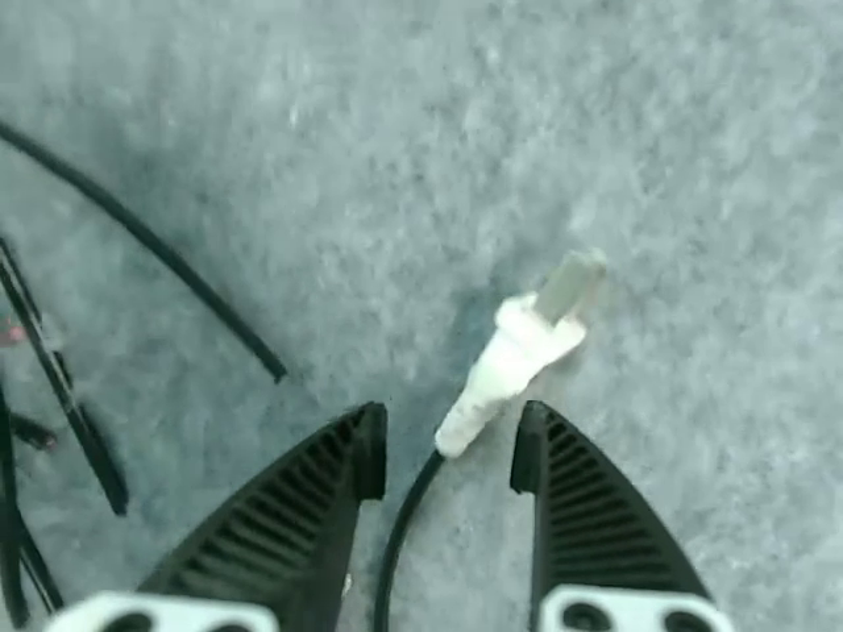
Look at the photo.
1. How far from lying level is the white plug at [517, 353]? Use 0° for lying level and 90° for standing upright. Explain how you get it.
Ends: upper [597, 252]; lower [439, 453]
Axis, lower to upper (right, down, forward): [0.55, -0.78, -0.29]
Up: [-0.22, 0.23, -0.95]
Result: 1 degree.
